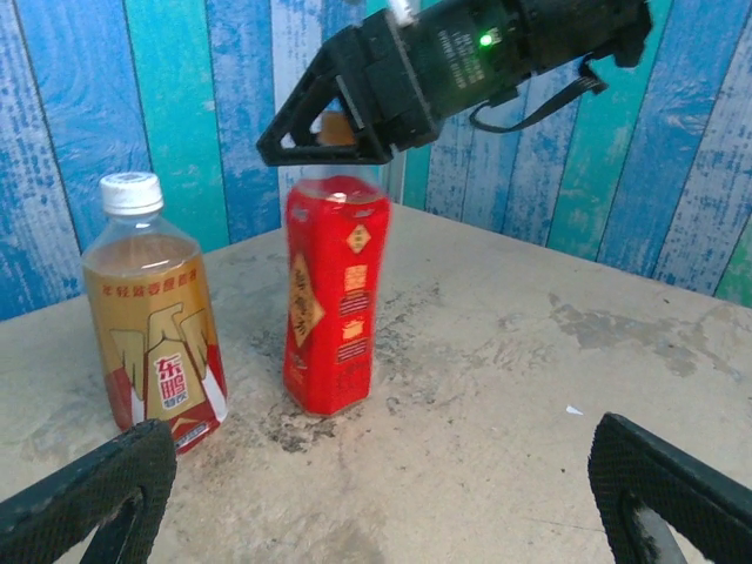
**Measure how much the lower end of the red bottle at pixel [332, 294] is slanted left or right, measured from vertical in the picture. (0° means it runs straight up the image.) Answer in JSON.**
{"direction": "left", "degrees": 2}

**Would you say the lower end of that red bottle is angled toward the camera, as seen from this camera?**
no

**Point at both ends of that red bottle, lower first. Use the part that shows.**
[329, 415] and [336, 174]

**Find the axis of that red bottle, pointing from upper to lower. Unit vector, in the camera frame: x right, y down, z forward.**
(-0.07, 0.90, 0.44)

